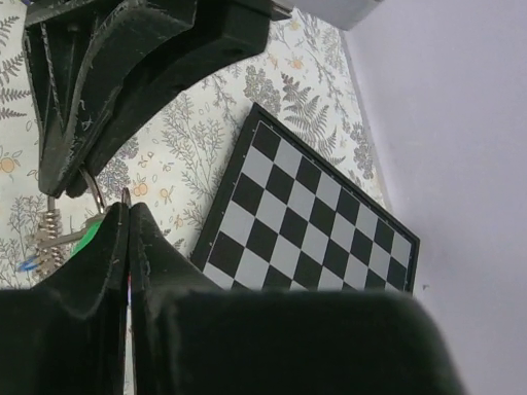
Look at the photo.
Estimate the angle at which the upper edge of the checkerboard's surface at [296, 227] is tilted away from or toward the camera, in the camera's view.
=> 10° away
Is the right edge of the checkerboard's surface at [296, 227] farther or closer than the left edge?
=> farther
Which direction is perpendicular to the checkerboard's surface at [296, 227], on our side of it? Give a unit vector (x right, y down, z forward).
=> [0.69, -0.16, -0.71]
